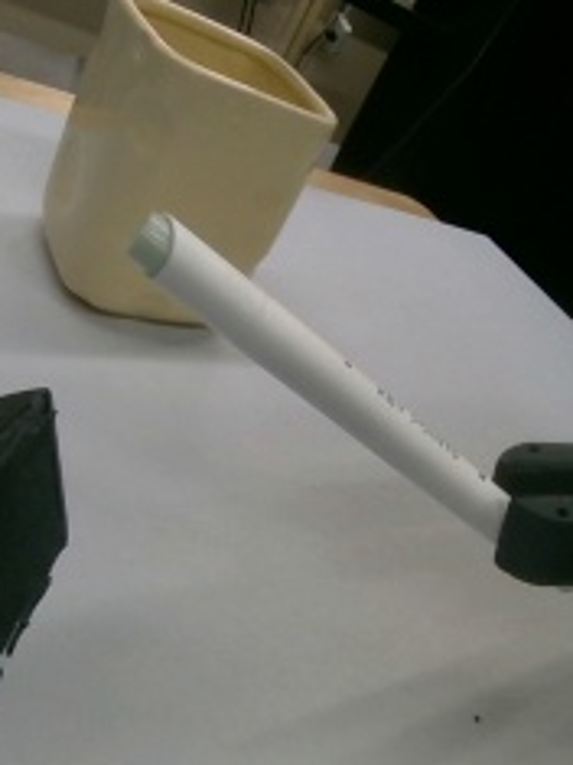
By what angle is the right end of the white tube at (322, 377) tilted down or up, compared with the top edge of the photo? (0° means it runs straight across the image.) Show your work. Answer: Ends: right (507, 524); left (139, 231)
Result: 39° down
